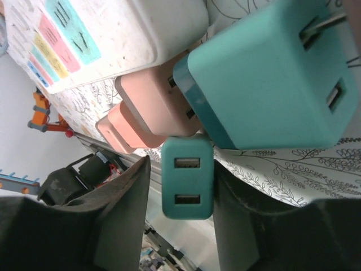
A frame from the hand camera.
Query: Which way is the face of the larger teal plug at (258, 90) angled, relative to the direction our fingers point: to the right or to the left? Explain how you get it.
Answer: Normal (right, down, forward): x=-0.63, y=0.60, z=-0.49
Fingers: x=0.01, y=-0.77, z=0.64
Result: left
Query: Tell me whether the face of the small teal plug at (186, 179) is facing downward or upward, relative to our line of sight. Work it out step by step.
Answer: Normal (right, down, forward): x=-0.09, y=0.16, z=-0.98
Result: down
